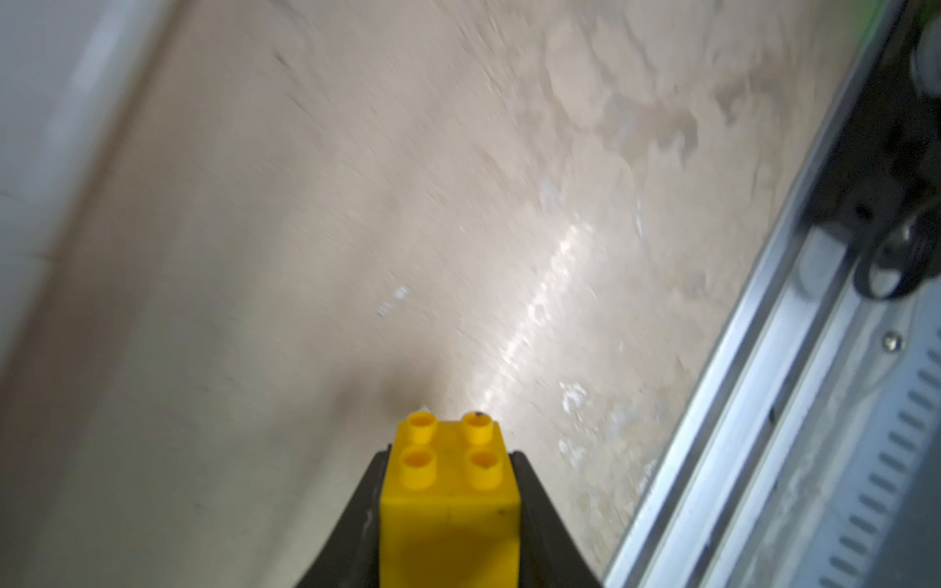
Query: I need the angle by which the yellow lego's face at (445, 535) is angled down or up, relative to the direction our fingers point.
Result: up by 20 deg
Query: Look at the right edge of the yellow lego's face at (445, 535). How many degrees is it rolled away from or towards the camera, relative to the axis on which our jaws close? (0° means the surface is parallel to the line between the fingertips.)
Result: away by 3 deg
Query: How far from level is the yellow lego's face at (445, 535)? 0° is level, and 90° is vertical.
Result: 5 deg
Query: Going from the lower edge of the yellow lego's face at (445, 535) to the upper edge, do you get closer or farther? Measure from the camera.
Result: closer
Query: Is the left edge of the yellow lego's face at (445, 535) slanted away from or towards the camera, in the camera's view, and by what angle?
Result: towards by 3 deg
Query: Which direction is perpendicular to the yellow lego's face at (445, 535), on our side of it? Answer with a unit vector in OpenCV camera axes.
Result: x=0.10, y=0.14, z=-0.98
